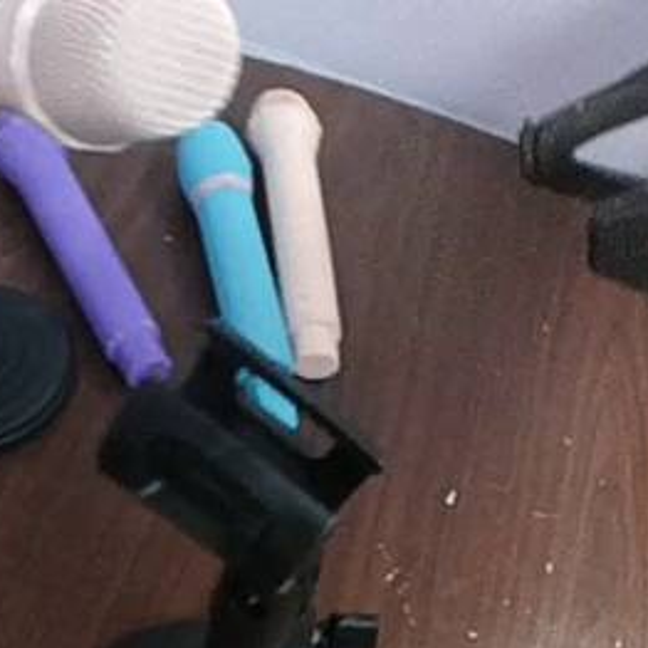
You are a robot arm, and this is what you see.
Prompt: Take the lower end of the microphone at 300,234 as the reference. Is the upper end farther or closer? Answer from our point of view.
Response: Farther

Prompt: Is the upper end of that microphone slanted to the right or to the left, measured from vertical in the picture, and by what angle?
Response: To the left by 9°

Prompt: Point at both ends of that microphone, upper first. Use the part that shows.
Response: 275,89 and 321,379

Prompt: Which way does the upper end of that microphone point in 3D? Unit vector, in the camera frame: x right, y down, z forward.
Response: (-0.11, -0.79, 0.61)

